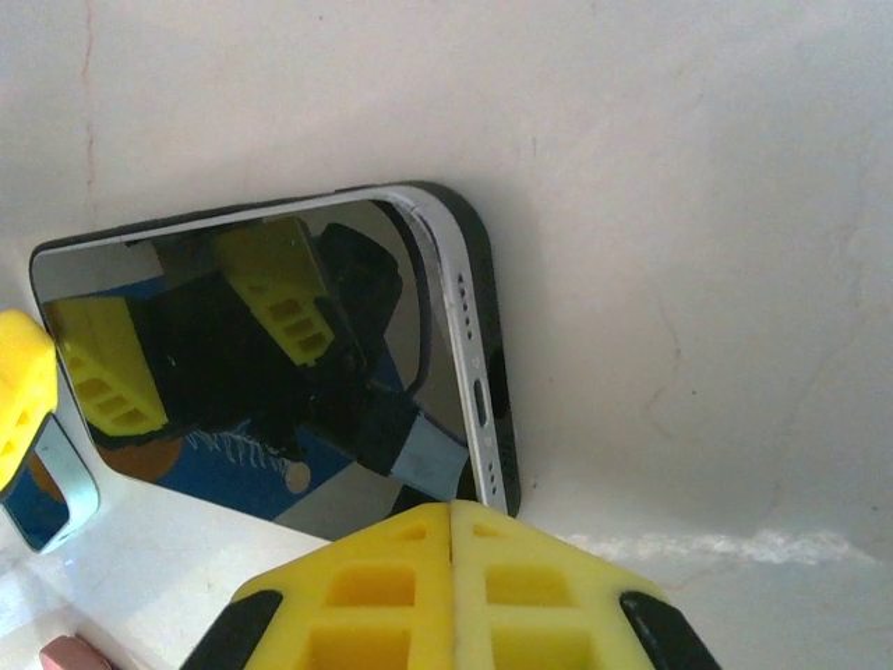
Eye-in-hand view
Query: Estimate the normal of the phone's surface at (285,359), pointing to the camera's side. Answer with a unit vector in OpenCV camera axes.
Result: (-0.51, 0.30, -0.81)
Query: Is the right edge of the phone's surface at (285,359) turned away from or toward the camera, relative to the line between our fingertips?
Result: Toward the camera
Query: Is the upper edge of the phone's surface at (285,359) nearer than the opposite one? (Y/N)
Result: Y
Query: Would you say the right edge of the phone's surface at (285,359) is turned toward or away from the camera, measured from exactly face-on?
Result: Toward the camera
